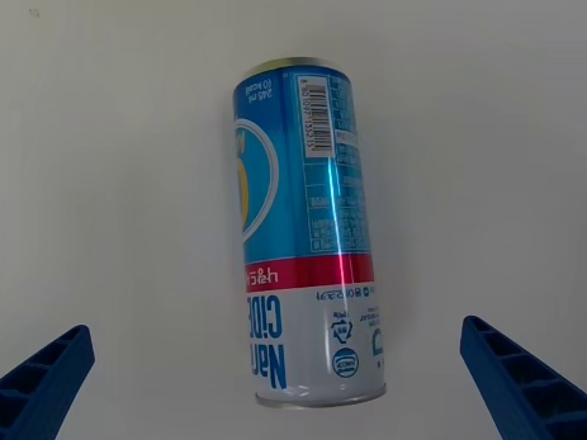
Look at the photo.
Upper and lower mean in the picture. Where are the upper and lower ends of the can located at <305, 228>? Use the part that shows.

<288, 58> and <323, 406>

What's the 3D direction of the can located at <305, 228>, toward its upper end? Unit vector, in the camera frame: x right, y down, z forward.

[-0.09, -0.99, 0.13]

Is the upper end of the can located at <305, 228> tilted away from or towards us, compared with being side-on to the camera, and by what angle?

7 degrees away from us

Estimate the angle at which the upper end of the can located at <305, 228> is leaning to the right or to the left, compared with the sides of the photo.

6 degrees to the left

